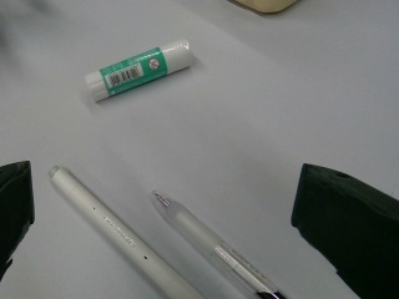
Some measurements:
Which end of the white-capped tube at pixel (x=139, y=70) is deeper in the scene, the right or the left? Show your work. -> Ends: left (x=90, y=90); right (x=190, y=49)
Axis, right to left (right, down, forward): (-0.89, 0.39, -0.25)
Result: the right end
